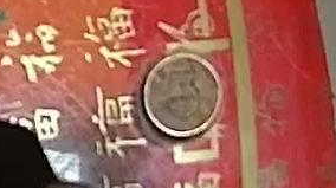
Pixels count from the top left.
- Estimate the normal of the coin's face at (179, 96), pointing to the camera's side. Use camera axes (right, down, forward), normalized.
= x=0.27, y=-0.18, z=-0.95
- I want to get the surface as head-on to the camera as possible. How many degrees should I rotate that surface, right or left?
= Turn it left by 17 deg.
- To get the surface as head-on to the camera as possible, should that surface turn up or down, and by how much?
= Turn it down by 11 deg.
